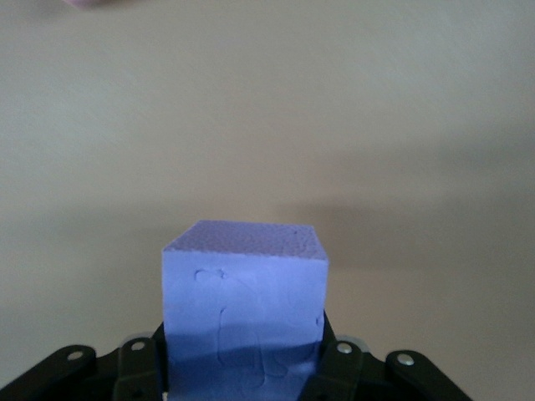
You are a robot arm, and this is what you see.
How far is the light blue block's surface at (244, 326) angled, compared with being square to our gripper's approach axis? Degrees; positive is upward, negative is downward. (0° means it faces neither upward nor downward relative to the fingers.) -5
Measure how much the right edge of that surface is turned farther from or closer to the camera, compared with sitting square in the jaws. Farther from the camera by 2 deg.
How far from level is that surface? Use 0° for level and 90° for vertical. 3 deg.
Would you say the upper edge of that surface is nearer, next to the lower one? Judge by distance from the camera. Yes.
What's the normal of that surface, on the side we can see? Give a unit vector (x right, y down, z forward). (0.02, 0.17, -0.99)
